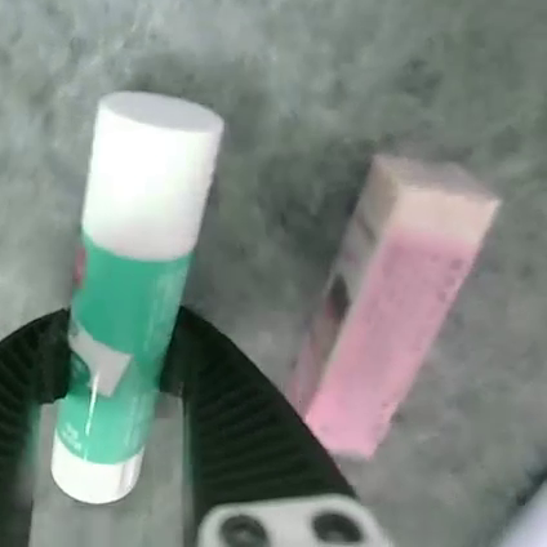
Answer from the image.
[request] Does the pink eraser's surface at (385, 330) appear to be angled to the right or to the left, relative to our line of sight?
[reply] to the right
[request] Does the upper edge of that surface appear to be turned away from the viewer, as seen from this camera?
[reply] no
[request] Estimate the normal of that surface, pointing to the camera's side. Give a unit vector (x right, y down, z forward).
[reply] (0.09, 0.51, -0.86)
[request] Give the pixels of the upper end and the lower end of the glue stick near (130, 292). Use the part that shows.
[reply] (167, 96) and (89, 503)
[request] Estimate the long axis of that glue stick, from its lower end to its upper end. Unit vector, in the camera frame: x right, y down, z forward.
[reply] (0.28, -0.82, -0.50)
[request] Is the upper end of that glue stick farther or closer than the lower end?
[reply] closer
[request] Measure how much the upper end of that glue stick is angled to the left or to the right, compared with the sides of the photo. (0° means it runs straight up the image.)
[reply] to the right by 11 deg
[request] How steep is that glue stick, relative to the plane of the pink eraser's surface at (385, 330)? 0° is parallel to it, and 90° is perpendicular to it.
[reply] 2 deg
